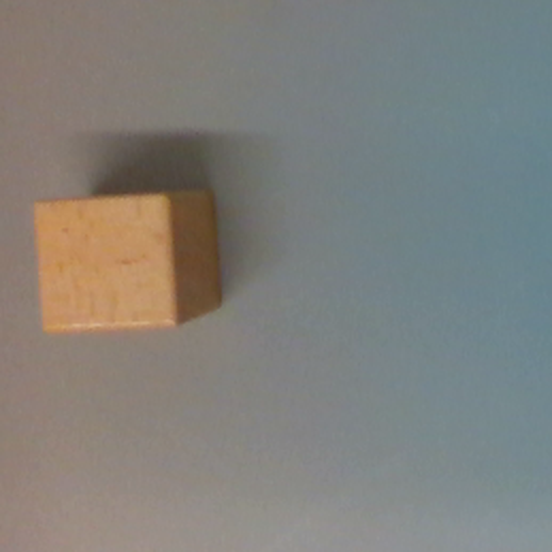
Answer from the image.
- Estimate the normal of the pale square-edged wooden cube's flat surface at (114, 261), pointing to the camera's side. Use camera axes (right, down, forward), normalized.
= x=-0.28, y=0.08, z=-0.96
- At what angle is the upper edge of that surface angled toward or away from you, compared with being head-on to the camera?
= Toward me by 4 degrees
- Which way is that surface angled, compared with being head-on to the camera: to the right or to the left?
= To the left
